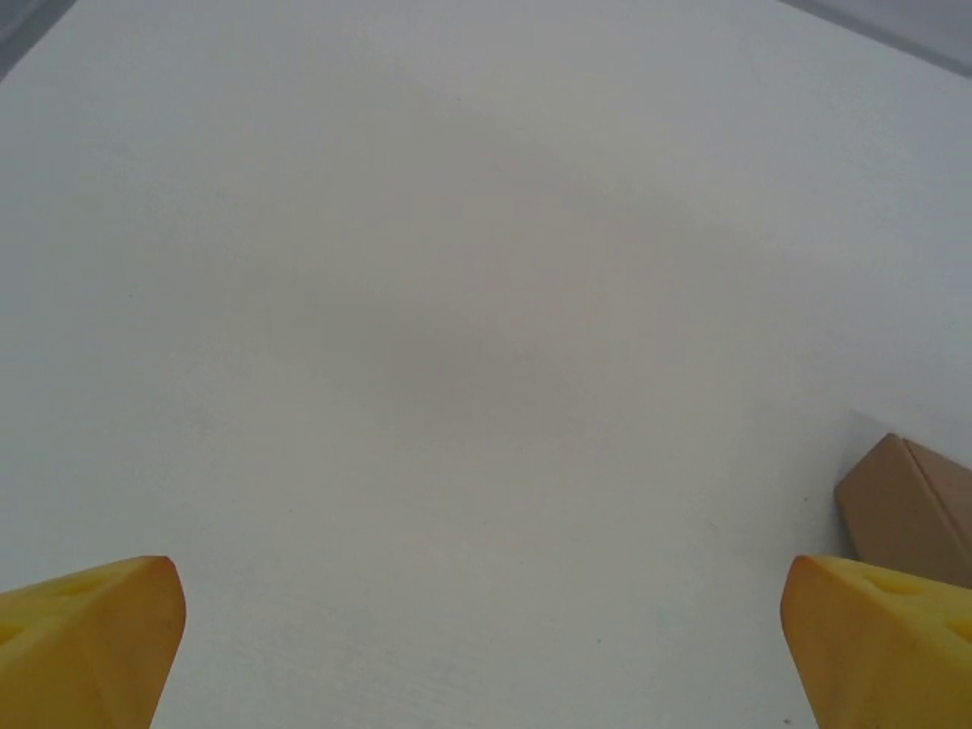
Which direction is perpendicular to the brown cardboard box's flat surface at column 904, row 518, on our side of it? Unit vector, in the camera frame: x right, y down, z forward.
[-0.98, -0.20, -0.03]
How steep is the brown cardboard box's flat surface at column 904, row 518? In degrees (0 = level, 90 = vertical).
87 deg.
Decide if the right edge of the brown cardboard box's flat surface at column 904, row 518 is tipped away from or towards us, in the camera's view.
Towards.
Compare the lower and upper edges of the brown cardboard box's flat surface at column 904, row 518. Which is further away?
Upper.
